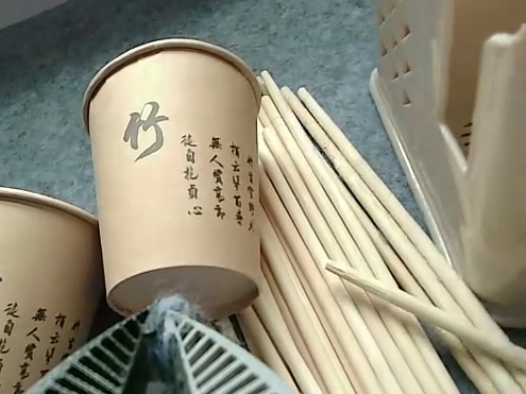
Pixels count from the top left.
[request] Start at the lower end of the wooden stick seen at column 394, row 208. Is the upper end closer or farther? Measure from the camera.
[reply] Farther.
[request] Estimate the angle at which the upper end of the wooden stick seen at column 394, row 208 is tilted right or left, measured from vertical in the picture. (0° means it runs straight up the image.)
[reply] 38 degrees left.
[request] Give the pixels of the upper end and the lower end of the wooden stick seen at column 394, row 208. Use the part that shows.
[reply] column 300, row 89 and column 501, row 343
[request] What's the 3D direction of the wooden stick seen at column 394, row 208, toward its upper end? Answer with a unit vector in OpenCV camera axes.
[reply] x=-0.38, y=-0.68, z=0.63
